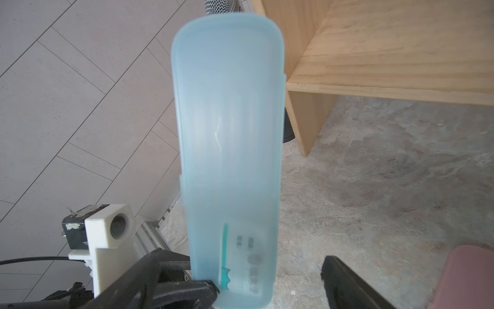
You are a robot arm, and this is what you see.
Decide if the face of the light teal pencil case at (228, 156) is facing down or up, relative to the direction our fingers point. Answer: Up
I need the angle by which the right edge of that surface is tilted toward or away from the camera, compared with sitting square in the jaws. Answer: 5° toward
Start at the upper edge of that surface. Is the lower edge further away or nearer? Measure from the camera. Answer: Further away
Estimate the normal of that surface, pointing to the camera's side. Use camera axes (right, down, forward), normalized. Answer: x=-0.06, y=0.23, z=-0.97
